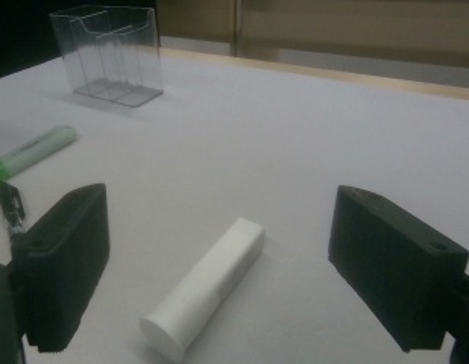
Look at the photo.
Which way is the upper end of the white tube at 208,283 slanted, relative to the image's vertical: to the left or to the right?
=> Right
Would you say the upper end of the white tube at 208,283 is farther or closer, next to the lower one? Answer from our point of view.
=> Farther
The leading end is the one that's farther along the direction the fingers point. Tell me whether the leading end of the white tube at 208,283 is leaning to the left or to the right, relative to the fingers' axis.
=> Right
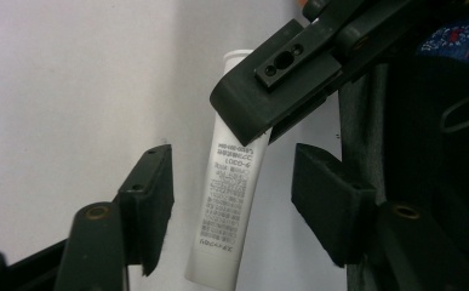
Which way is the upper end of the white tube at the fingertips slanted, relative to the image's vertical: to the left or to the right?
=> Right
